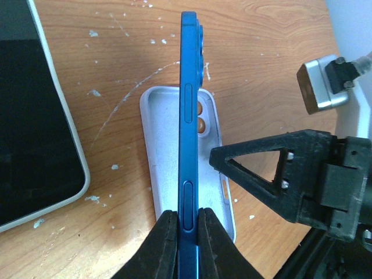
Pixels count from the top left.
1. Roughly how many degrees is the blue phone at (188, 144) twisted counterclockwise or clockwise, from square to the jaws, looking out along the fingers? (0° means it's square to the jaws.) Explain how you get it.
Ends: upper (190, 11); lower (186, 278)
Axis, lower to upper (right, down, forward): (0.02, -0.96, 0.27)
Fingers: (0.00, -0.41, 0.91)
Result: clockwise by 2 degrees
